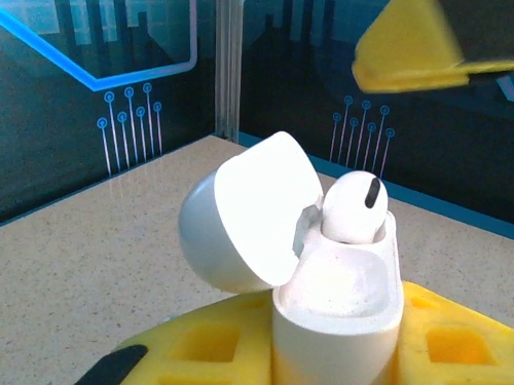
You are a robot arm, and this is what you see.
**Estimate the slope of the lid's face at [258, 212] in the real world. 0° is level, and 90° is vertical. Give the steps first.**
Normal (right, down, forward): [0.82, -0.43, -0.39]
Up: [0.03, -0.85, -0.52]
Result: 54 degrees

